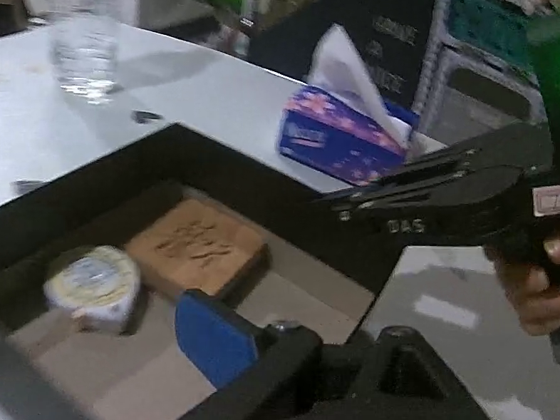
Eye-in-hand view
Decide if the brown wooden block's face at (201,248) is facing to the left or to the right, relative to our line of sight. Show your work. Normal (right, down, forward): x=0.24, y=-0.80, z=-0.55
Result: right
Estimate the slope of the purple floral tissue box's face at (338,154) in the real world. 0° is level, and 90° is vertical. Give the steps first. Normal (right, down, forward): x=-0.38, y=0.50, z=-0.78
Up: x=0.25, y=-0.80, z=-0.55
Result: 86°
